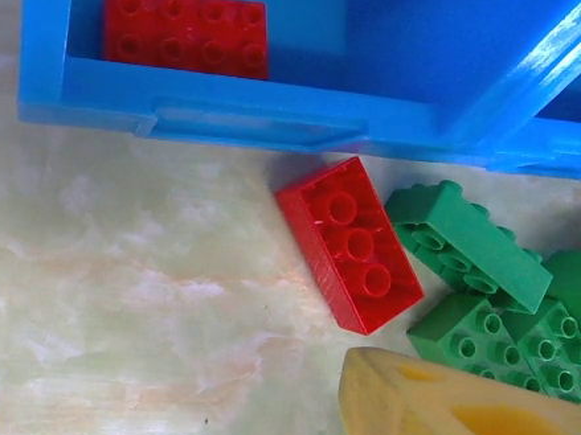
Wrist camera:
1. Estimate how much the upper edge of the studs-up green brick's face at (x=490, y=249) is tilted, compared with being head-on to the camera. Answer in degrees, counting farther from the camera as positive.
0
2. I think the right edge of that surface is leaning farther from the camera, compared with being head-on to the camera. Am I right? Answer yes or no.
yes
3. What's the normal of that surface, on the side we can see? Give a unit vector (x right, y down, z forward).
[0.46, -0.03, -0.89]
